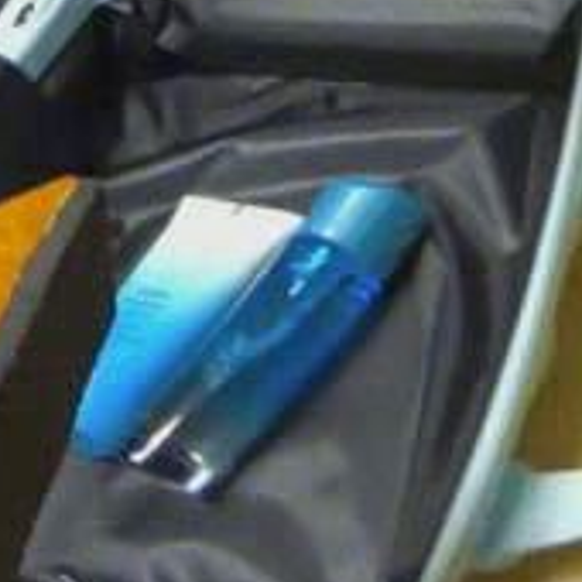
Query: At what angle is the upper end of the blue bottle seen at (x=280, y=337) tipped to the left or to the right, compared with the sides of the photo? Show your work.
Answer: Ends: upper (x=393, y=185); lower (x=162, y=482)
Result: right by 38 deg
